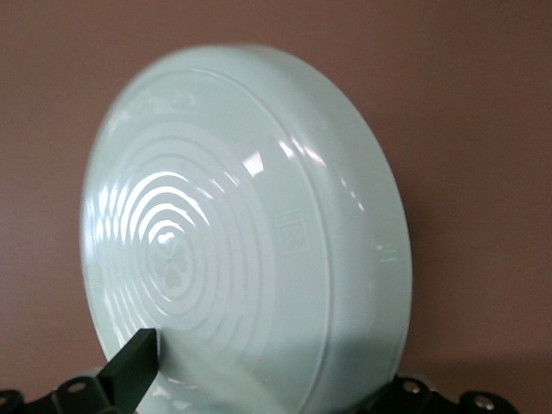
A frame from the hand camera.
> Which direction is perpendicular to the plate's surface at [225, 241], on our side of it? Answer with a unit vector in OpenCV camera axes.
x=-0.56, y=0.06, z=-0.82
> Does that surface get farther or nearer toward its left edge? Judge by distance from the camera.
farther
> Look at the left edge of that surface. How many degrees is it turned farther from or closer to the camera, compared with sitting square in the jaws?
farther by 34°
